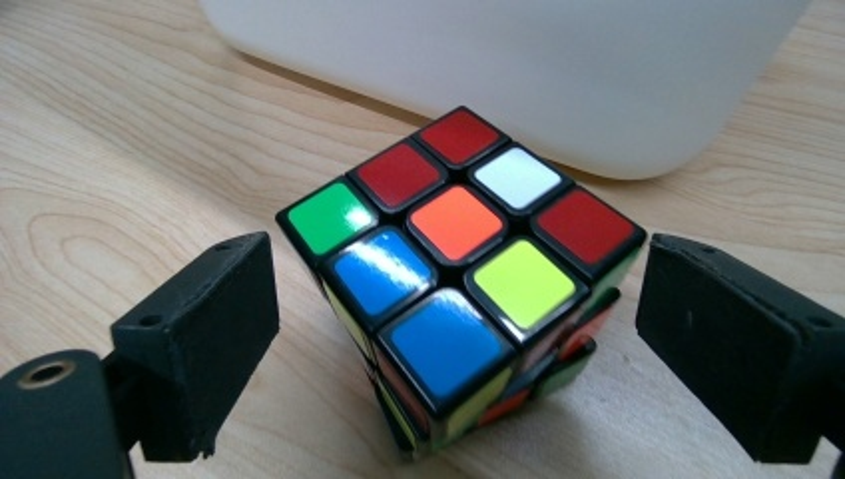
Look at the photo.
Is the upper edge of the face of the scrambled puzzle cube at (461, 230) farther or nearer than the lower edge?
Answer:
Farther
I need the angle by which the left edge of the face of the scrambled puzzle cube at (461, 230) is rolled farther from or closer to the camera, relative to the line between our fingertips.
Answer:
3° farther from the camera
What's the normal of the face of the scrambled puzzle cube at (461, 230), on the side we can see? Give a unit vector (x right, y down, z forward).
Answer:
[-0.05, -0.56, -0.82]
